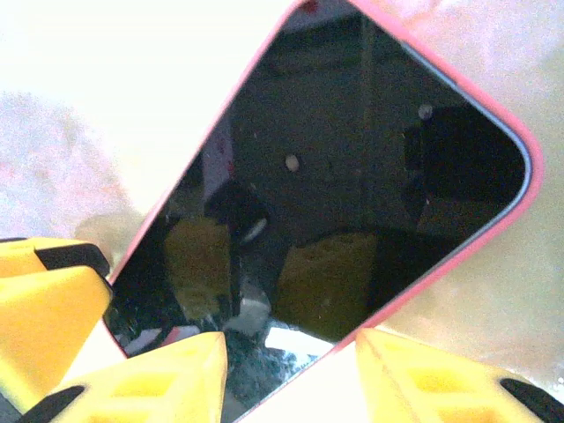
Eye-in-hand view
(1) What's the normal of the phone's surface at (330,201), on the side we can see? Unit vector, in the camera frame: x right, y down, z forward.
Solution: (-0.41, 0.16, -0.90)
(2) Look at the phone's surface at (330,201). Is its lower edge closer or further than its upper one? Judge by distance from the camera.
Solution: Further
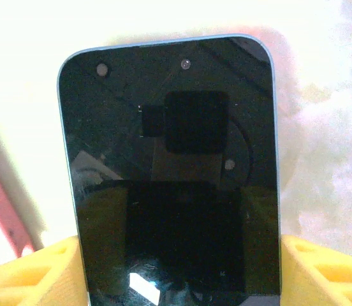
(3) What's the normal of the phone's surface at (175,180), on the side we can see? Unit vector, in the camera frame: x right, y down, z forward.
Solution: (-0.02, 0.10, -0.99)
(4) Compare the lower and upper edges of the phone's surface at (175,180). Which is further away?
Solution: The lower edge
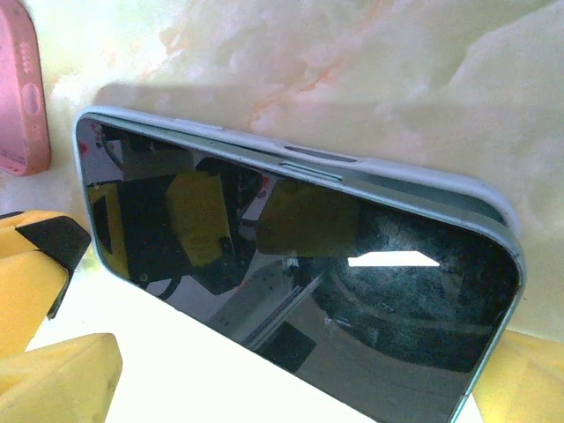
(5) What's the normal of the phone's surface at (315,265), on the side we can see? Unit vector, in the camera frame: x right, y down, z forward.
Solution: (-0.47, 0.32, -0.82)
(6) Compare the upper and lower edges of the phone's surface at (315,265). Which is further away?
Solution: The lower edge
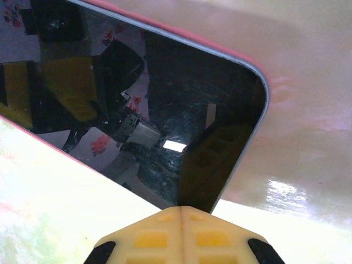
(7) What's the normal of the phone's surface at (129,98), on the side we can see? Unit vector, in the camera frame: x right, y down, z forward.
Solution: (-0.31, 0.27, -0.91)
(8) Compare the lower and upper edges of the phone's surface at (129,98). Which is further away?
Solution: The lower edge
